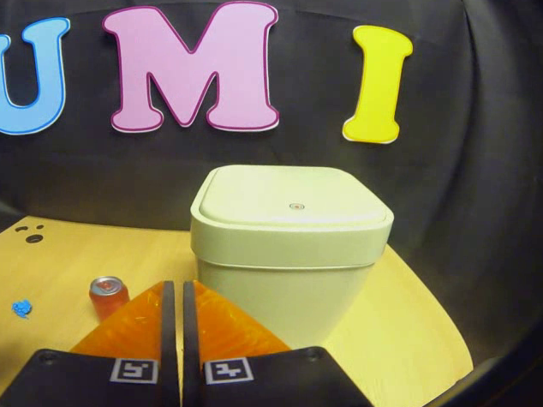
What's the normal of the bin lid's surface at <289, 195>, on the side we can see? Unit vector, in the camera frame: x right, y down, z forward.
[0.06, -0.92, -0.40]
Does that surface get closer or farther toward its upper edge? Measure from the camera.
farther
